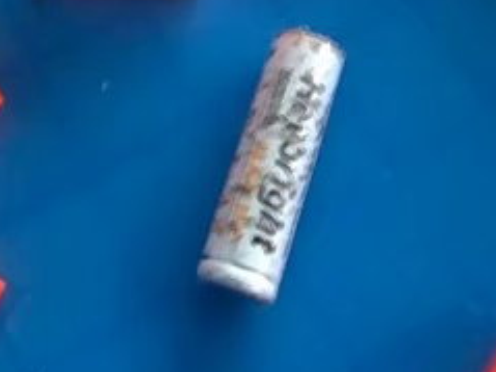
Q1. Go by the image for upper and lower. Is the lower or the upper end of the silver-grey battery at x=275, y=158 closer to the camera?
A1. lower

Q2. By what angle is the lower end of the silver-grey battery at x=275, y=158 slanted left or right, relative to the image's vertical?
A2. left by 17 degrees

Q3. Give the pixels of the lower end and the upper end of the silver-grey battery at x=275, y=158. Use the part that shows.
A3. x=233, y=291 and x=314, y=33

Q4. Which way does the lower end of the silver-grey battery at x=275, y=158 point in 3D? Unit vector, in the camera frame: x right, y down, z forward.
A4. (-0.32, 0.93, -0.16)

